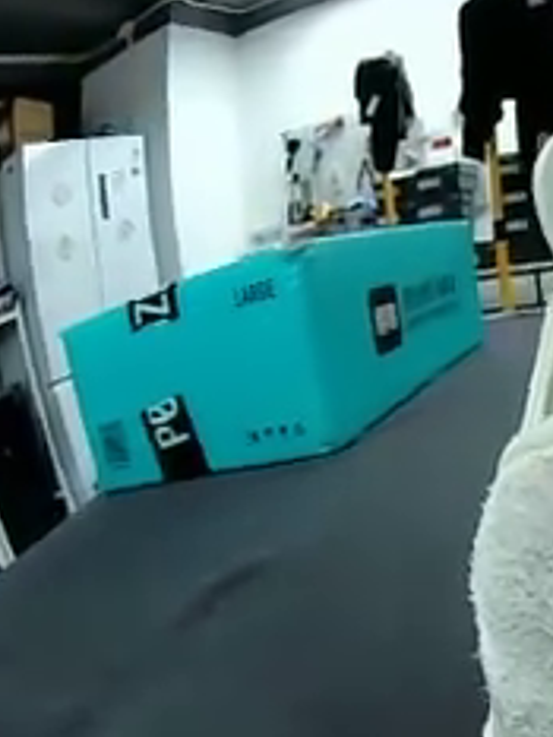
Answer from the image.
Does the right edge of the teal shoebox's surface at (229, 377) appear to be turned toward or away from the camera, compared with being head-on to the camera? Toward
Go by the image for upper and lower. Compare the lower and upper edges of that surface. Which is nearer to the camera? Upper
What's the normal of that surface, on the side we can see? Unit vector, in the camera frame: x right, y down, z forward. (-0.51, 0.26, -0.82)
